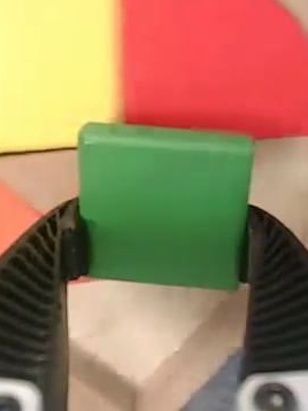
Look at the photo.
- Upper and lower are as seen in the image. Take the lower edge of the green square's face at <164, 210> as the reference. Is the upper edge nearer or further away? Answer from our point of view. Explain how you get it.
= Normal (right, down, forward): x=-0.08, y=0.45, z=-0.89
Result: Nearer
